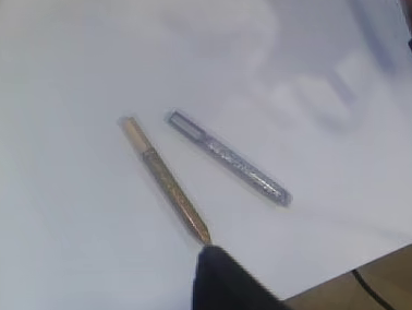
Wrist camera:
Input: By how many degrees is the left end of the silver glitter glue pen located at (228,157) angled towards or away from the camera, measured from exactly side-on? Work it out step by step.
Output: Ends: left (170,114); right (290,203)
Axis, right to left (right, down, forward): [-0.78, -0.60, -0.16]
Result: towards by 12 degrees
